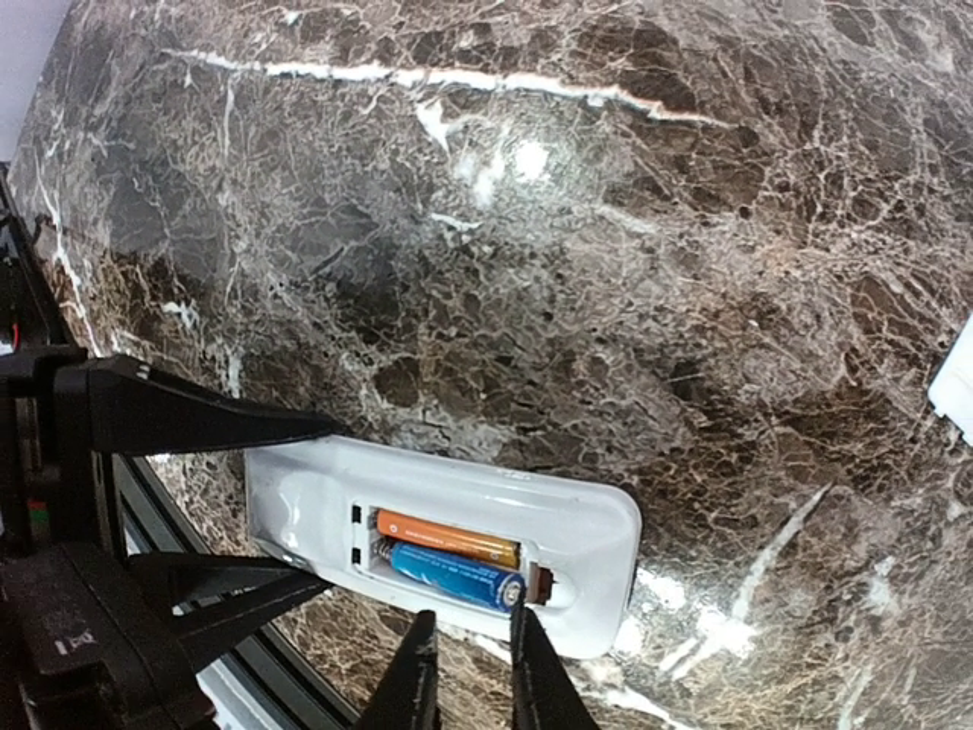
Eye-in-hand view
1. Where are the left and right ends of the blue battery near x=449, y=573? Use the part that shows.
x=377, y=547 and x=521, y=596
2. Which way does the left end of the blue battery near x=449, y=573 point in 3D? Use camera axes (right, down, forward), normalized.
(-0.89, -0.11, 0.45)
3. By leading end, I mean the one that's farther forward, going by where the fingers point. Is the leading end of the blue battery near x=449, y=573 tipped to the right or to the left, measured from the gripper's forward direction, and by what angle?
To the left by 62 degrees.
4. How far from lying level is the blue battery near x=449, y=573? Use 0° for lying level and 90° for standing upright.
4 degrees.
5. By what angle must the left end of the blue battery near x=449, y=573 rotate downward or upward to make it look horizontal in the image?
Turn it downward by 19 degrees.
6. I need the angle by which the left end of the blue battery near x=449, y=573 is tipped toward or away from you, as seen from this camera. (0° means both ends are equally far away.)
Away from me by 26 degrees.
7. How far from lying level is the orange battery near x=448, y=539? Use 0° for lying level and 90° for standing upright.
1 degree.
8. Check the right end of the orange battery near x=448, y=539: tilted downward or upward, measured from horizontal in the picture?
Downward.
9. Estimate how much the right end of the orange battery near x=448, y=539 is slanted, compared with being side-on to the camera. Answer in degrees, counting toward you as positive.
22
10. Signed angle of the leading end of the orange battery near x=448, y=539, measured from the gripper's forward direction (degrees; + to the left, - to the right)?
67
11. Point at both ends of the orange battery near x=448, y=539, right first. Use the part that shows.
x=521, y=556 and x=375, y=519
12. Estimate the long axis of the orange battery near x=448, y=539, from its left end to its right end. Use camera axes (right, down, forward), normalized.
(0.93, 0.10, -0.36)
